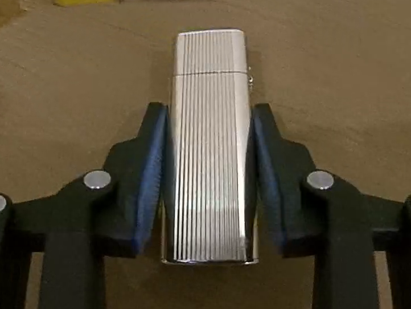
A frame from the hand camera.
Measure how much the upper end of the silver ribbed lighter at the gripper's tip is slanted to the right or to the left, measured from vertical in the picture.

Right by 3 degrees

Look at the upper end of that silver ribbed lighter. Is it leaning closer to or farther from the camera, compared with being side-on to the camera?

Farther

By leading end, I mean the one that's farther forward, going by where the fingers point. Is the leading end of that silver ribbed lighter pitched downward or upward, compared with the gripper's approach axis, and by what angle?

Up by 35 degrees

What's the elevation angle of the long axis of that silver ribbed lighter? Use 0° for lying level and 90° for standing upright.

0 degrees

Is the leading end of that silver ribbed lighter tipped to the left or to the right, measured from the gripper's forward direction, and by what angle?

Right by 3 degrees

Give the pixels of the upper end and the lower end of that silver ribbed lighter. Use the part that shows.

[214, 28] and [203, 265]

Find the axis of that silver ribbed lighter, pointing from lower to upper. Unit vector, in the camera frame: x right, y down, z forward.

(0.05, -0.95, 0.31)

